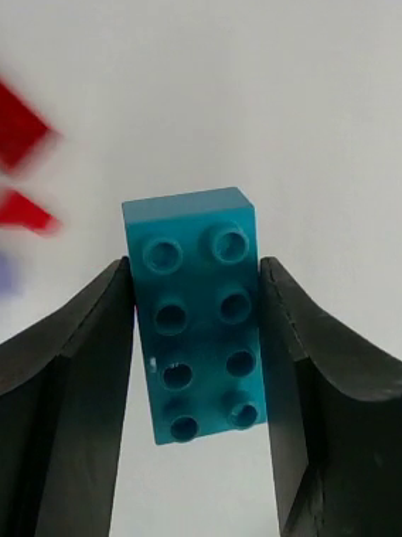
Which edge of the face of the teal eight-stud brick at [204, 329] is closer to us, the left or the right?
the left edge
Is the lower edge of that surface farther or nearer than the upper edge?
farther
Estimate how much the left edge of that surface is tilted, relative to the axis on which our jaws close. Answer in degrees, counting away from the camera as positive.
-12
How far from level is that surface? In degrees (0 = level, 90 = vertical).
30°
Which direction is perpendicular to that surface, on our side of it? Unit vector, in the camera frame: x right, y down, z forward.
(0.17, 0.36, -0.92)
